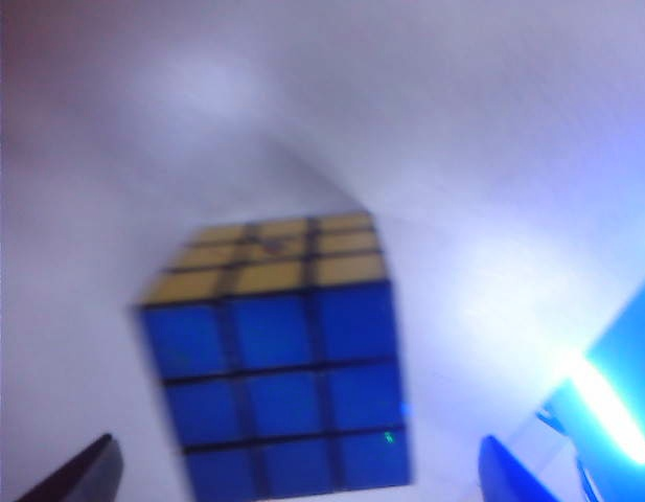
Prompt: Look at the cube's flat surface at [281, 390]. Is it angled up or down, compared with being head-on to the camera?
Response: down

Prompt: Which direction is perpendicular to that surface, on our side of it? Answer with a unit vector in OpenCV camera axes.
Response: x=-0.01, y=0.34, z=-0.94

